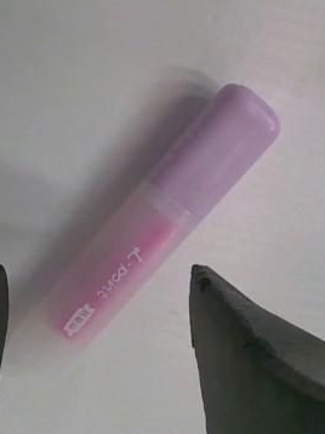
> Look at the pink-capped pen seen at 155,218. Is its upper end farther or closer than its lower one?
Closer
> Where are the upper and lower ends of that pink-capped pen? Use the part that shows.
260,98 and 54,335
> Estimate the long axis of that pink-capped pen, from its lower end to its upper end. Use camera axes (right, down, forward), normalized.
[0.65, -0.74, -0.17]
